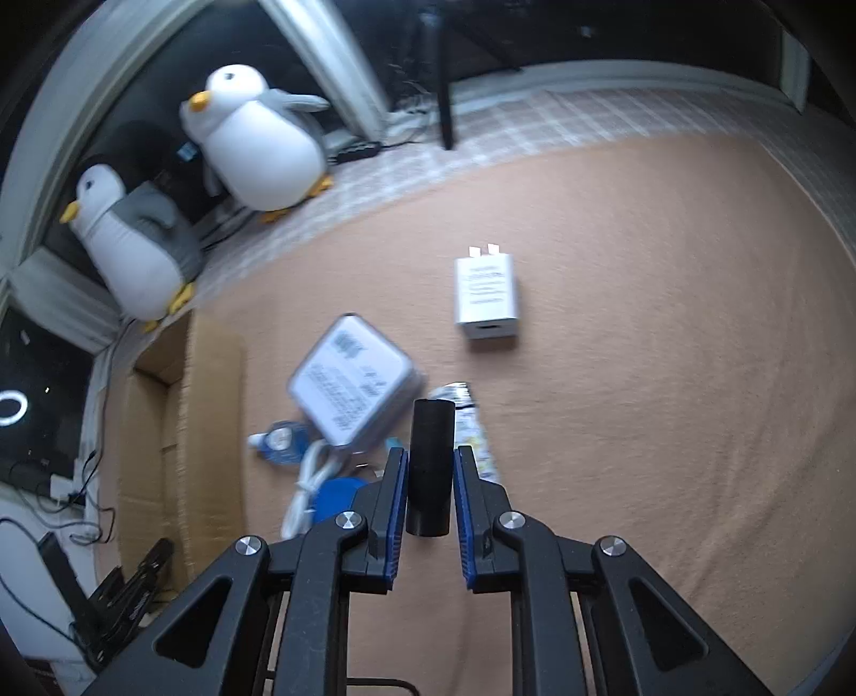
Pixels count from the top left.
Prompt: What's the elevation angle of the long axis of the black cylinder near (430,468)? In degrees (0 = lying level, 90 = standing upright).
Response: 7 degrees

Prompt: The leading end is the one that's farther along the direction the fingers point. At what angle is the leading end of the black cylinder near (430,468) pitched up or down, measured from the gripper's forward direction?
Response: 63 degrees up

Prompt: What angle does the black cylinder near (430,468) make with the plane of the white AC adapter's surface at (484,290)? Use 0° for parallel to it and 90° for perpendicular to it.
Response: 6 degrees

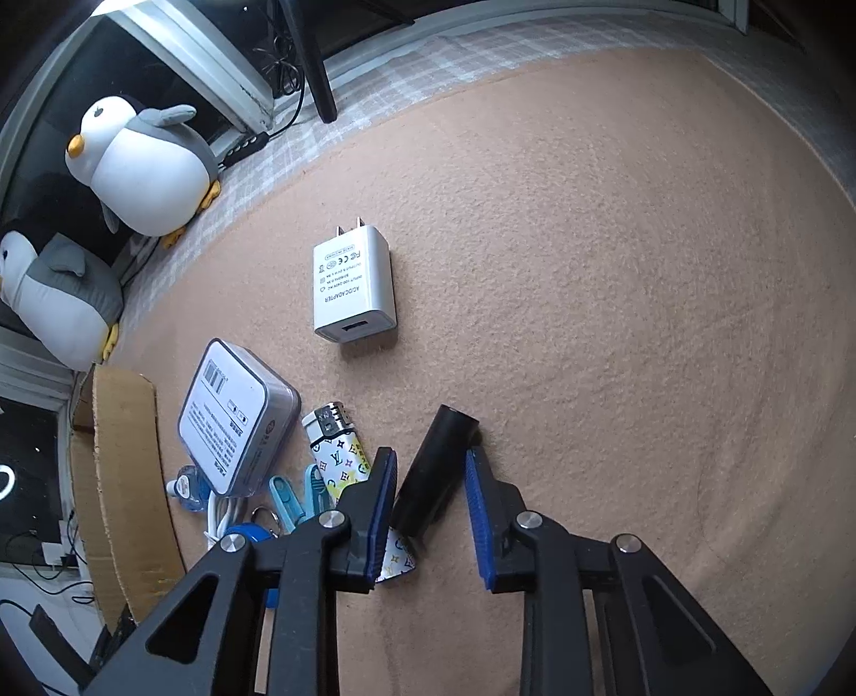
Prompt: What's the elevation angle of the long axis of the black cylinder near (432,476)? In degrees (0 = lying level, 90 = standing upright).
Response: 2 degrees

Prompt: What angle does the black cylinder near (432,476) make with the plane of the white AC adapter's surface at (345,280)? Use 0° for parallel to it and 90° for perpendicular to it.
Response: 1 degree

